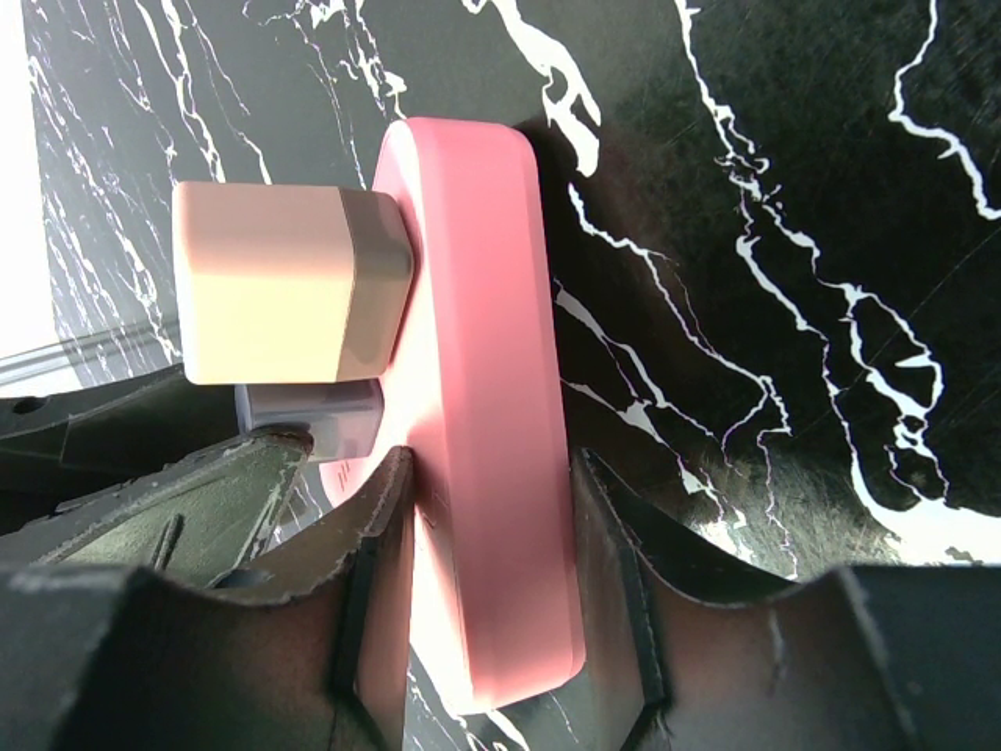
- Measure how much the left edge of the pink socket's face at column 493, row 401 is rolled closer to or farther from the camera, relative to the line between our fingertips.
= Closer by 16 deg
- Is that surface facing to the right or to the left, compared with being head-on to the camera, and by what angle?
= Right by 14 deg
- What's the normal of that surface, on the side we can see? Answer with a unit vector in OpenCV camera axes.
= x=0.26, y=-0.01, z=-0.97
